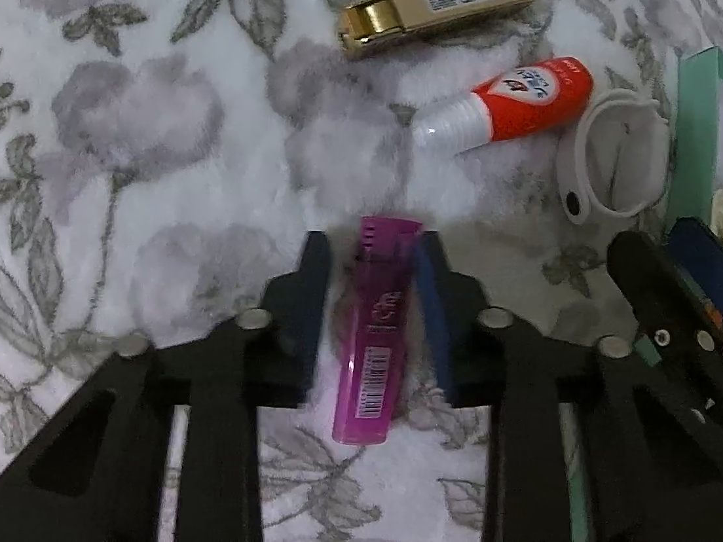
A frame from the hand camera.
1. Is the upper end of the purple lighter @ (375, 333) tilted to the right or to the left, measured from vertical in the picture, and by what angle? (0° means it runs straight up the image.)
8 deg to the right
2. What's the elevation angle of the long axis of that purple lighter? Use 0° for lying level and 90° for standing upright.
0 deg
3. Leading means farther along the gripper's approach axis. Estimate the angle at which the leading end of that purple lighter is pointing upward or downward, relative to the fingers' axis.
62 deg upward
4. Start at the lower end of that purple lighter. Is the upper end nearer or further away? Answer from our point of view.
nearer
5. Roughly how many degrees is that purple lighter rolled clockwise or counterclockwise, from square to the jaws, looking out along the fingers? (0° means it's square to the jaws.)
8 deg clockwise
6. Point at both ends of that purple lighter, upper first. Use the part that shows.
(390, 217) and (359, 445)
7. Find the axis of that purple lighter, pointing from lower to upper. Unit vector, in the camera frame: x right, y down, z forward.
x=0.13, y=-0.99, z=-0.11
